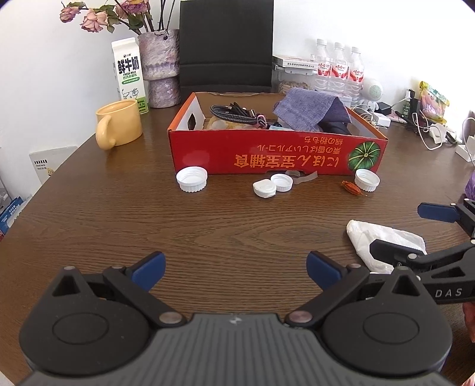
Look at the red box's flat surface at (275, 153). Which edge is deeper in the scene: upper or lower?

lower

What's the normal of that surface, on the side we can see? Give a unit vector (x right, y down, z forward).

x=0.03, y=0.66, z=-0.75

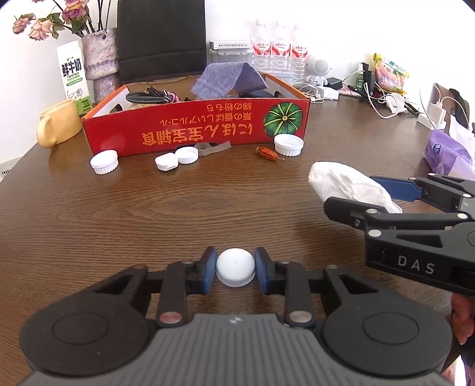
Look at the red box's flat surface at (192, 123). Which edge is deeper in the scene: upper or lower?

lower

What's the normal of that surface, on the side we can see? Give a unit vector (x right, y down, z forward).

x=0.16, y=0.67, z=-0.73

